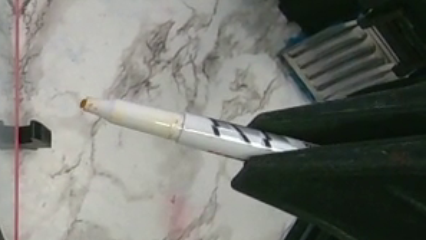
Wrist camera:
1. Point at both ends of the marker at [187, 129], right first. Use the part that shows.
[308, 158] and [80, 104]
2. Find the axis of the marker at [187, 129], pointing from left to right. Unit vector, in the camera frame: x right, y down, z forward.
x=0.96, y=0.25, z=0.17
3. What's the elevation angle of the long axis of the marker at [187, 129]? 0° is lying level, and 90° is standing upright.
29°
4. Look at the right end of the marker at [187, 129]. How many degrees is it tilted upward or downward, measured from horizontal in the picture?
13° down
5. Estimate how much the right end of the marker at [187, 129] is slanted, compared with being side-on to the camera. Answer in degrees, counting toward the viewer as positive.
-8
